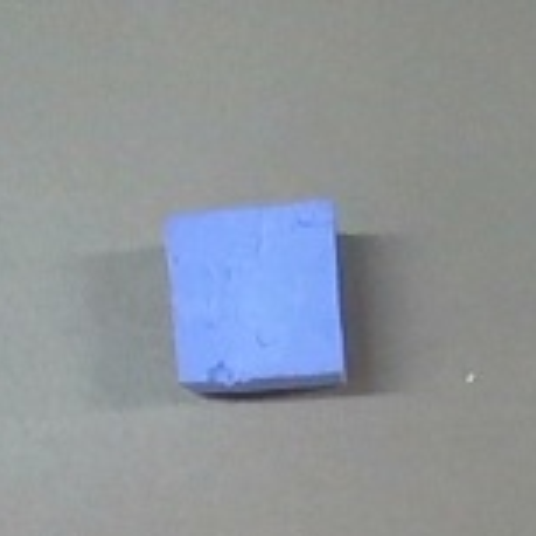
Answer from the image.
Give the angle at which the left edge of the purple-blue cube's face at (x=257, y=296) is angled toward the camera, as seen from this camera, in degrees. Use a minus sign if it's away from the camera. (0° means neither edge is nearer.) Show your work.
Normal (right, down, forward): [-0.02, -0.15, -0.99]
Result: -1
